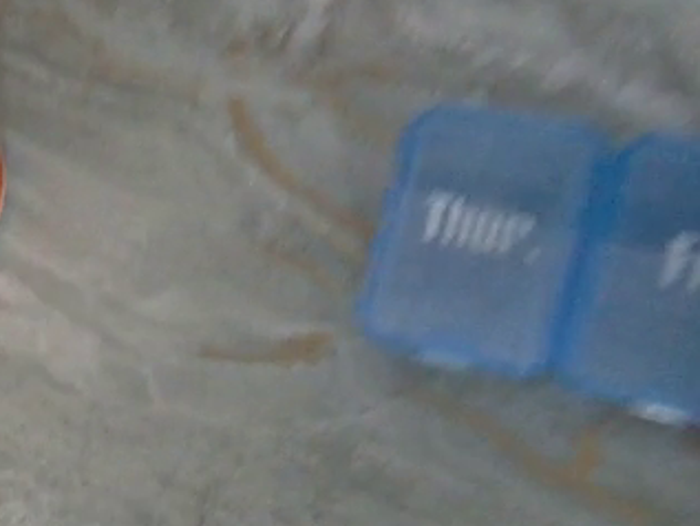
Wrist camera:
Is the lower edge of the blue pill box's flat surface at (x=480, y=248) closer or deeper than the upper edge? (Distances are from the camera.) Closer.
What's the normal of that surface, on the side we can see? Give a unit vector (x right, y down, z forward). (-0.09, -0.14, -0.99)
